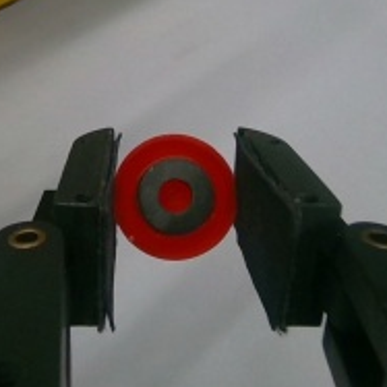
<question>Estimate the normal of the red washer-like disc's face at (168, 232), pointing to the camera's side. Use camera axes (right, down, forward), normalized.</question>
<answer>(0.10, 0.06, -0.99)</answer>
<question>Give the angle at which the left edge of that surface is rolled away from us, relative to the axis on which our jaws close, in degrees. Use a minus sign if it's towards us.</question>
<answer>2</answer>
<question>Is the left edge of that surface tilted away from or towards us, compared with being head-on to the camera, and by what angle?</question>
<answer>3° towards</answer>
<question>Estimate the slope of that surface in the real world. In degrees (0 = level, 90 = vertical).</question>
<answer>31°</answer>
